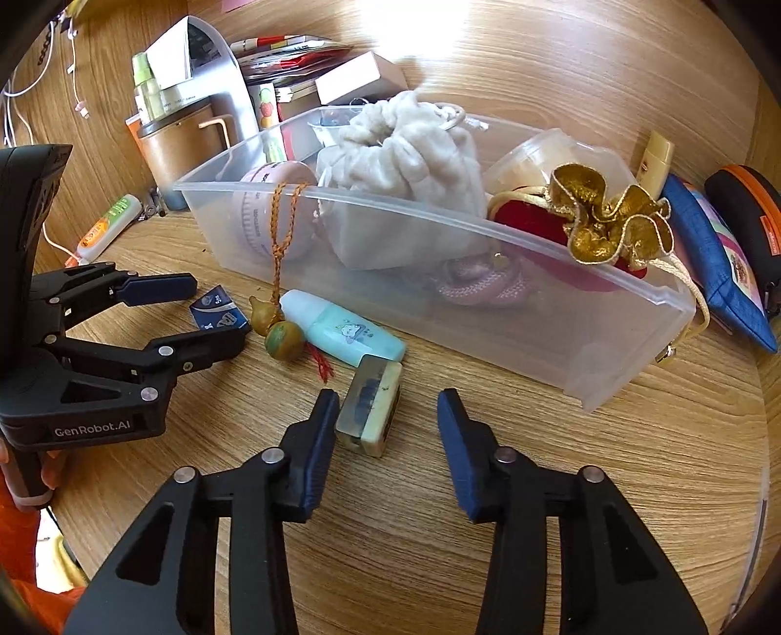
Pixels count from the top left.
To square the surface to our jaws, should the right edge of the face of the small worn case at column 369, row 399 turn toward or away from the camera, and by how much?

Turn it away from the camera by 3°.

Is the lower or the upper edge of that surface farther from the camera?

The upper edge.

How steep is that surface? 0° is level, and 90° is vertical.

1°.

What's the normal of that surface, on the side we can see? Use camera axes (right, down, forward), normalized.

x=-0.03, y=-0.64, z=-0.77

